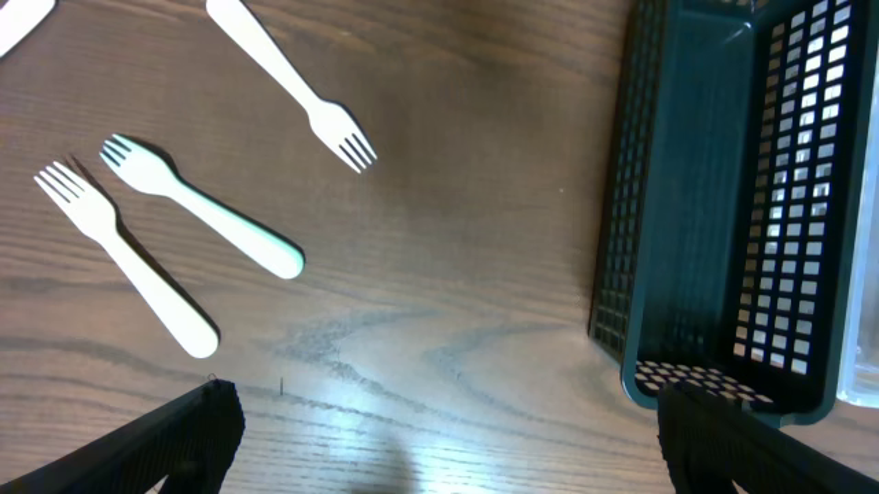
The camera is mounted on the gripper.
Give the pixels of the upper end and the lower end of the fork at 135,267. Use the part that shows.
47,165 and 211,354
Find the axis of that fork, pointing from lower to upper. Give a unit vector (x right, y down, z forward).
(-0.64, -0.77, -0.04)
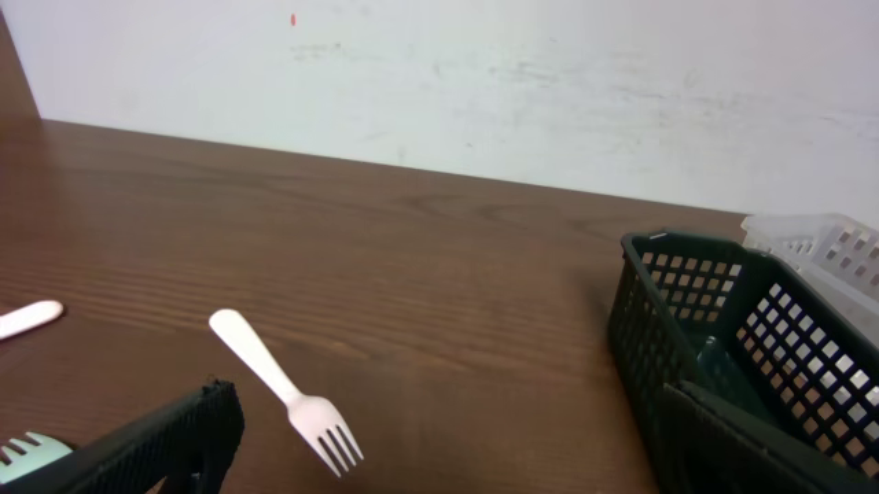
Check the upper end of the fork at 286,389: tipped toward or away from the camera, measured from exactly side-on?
Away.
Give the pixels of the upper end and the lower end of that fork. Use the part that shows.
216,313 and 357,465
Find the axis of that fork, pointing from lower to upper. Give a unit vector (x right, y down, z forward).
(-0.73, -0.42, 0.54)
